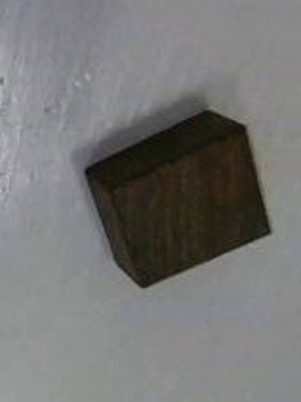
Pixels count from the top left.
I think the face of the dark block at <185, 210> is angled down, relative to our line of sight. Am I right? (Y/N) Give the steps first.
Normal (right, down, forward): x=0.42, y=0.38, z=-0.82
Result: Y
